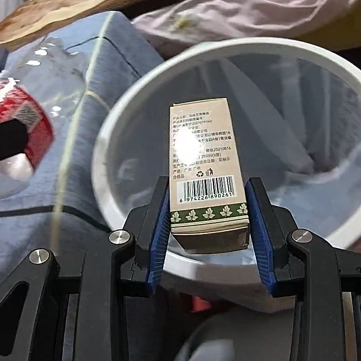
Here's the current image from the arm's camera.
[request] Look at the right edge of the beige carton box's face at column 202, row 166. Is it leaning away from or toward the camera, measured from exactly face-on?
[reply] Toward the camera.
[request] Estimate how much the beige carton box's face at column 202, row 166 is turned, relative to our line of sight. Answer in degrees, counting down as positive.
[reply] -32
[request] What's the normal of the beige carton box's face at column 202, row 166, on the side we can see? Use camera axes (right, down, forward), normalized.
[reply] (-0.22, -0.49, -0.84)
